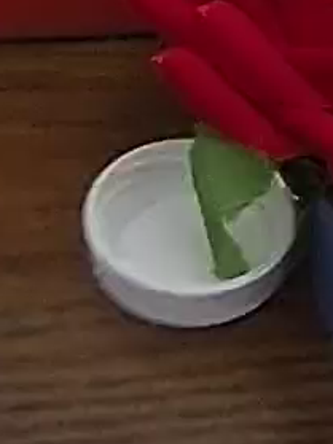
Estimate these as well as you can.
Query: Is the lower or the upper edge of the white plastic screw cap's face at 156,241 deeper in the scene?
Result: Upper
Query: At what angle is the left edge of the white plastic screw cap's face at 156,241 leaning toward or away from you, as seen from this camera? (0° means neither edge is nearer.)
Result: Toward by 8 deg
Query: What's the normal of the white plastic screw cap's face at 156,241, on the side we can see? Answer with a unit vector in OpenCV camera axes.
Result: [0.12, -0.54, -0.83]
